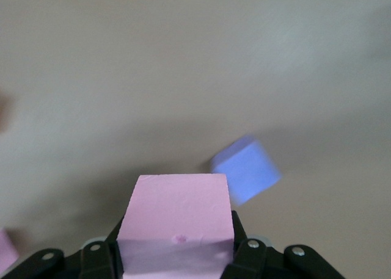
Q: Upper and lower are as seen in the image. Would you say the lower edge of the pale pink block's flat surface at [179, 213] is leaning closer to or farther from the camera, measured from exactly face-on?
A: Closer to the camera.
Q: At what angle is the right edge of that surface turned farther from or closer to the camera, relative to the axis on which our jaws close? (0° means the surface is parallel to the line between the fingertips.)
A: Closer to the camera by 1°.
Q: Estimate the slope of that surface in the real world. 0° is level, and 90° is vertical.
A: 78°.
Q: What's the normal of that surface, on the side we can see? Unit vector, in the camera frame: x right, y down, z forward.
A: [-0.02, -0.92, -0.39]
